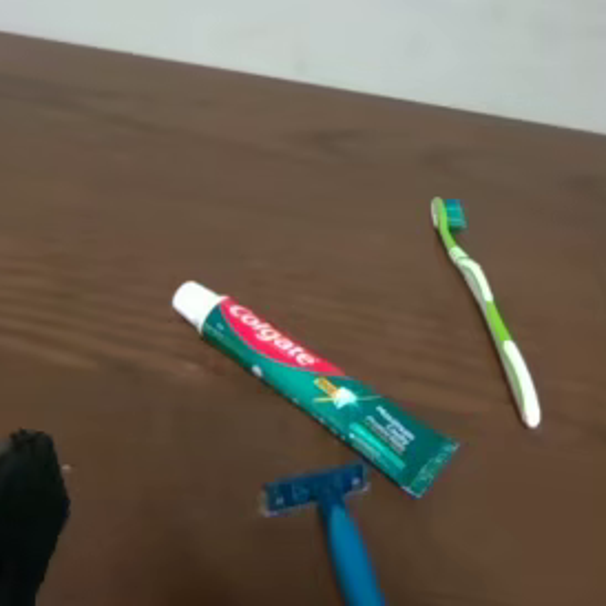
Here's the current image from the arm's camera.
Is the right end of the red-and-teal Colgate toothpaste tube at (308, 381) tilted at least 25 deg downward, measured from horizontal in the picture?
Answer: yep
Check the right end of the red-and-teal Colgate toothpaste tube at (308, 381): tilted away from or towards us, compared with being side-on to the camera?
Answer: towards
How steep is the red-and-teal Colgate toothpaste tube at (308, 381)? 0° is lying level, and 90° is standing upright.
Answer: 3 deg
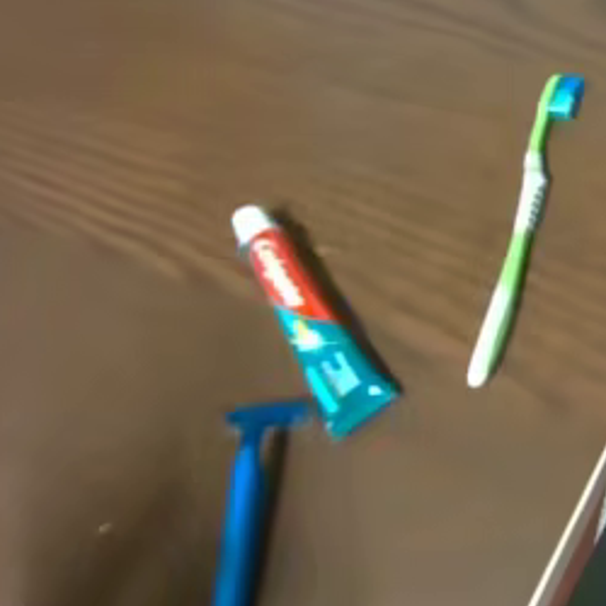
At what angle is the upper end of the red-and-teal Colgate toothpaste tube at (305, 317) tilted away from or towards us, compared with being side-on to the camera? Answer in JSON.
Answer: {"direction": "away", "degrees": 34}
